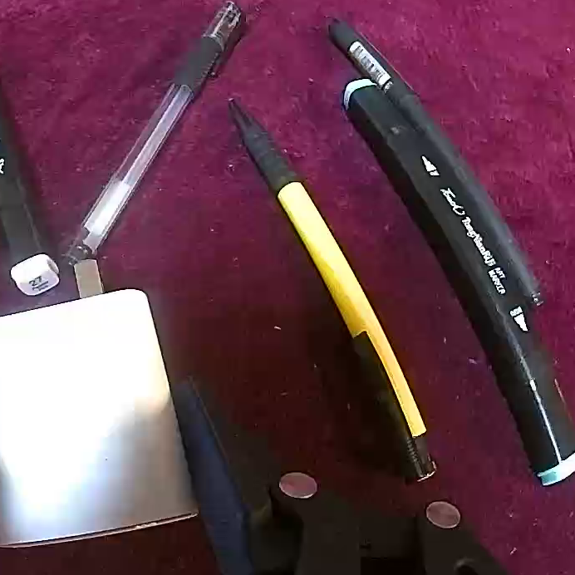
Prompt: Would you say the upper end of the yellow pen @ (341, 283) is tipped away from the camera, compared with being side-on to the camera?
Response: yes

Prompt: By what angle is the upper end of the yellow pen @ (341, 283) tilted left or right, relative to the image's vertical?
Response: left by 27°

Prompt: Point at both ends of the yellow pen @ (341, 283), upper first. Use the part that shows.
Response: (231, 100) and (426, 478)

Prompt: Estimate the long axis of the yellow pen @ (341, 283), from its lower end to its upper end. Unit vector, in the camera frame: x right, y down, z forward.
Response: (-0.41, -0.82, 0.39)

